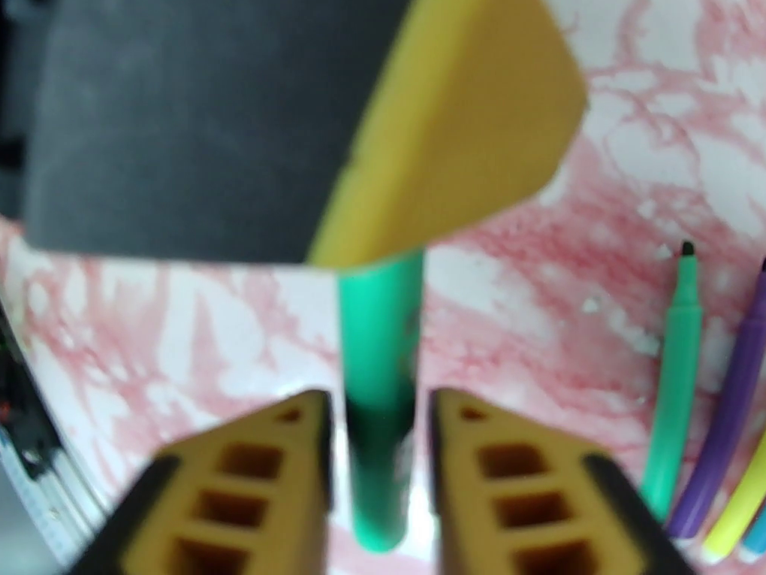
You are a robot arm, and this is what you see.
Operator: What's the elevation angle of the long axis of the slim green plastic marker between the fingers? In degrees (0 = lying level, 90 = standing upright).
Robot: 31°.
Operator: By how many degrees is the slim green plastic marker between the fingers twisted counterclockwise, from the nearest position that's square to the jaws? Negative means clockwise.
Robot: -1
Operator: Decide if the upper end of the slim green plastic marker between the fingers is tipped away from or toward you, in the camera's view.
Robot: Toward.
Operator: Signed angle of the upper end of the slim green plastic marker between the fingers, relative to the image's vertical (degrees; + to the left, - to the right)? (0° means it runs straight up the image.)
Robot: 0
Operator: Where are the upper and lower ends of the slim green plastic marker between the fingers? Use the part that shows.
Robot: x=380, y=249 and x=379, y=552
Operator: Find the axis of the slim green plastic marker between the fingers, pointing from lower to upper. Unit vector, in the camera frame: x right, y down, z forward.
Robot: [0.01, -0.88, -0.48]
